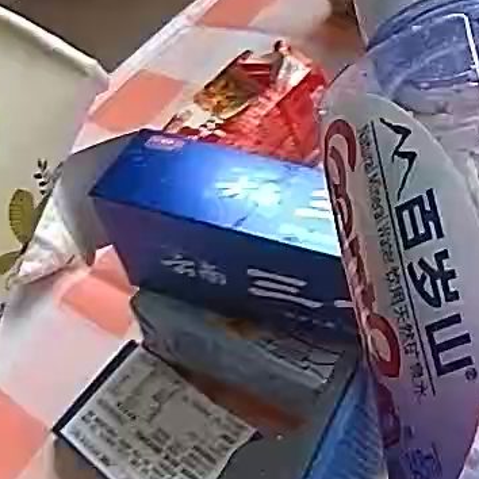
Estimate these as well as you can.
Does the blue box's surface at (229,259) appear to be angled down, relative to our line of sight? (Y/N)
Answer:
Y
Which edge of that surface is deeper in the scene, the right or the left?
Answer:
left
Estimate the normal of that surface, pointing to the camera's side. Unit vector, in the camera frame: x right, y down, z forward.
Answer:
x=-0.42, y=0.74, z=-0.53
